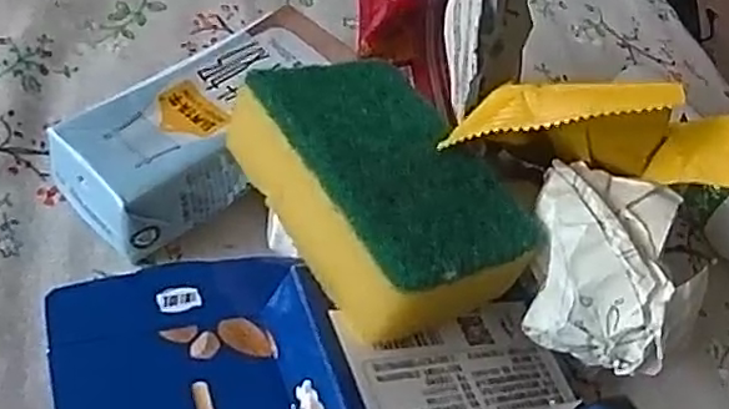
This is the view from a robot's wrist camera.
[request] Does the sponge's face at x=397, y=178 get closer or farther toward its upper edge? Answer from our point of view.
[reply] Farther
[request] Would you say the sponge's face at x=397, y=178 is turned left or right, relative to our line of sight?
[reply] Right
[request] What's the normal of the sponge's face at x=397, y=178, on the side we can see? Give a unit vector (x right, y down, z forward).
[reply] (0.36, -0.67, -0.65)
